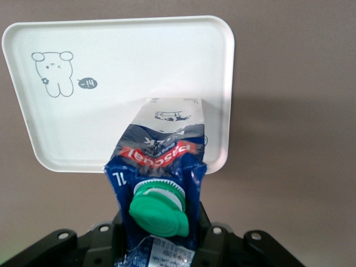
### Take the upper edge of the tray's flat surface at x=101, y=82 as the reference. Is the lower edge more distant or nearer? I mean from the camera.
more distant

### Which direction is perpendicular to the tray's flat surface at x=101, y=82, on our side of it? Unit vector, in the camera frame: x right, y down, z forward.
x=-0.07, y=0.37, z=-0.93

